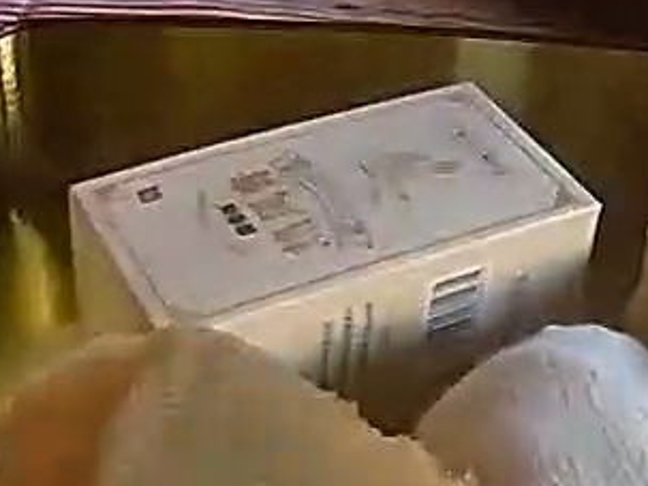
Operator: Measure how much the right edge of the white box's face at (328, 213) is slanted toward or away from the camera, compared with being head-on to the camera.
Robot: 4° away
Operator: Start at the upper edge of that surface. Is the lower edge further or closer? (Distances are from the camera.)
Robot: closer
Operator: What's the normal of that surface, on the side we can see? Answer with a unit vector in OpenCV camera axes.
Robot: x=0.04, y=-0.78, z=-0.62
